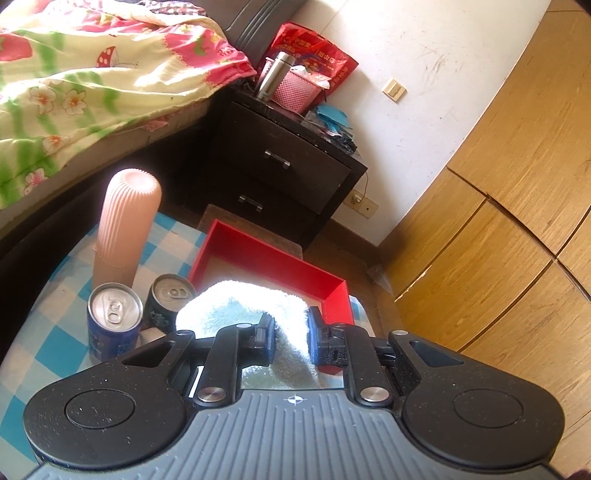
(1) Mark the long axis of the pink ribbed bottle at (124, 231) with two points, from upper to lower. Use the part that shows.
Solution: (143, 171) and (110, 292)
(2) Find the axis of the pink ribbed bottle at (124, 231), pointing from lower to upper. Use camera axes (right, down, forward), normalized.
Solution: (0.54, -0.75, -0.38)
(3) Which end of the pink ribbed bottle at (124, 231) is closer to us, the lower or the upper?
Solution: upper
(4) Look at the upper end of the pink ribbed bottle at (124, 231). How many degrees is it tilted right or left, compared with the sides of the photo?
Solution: 15 degrees right
